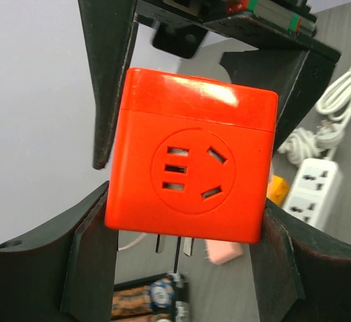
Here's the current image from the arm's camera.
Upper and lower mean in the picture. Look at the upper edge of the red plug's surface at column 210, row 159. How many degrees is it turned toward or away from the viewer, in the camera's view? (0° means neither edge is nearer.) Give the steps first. Normal (right, down, forward): (0.03, 0.03, -1.00)
Result: Toward by 2°
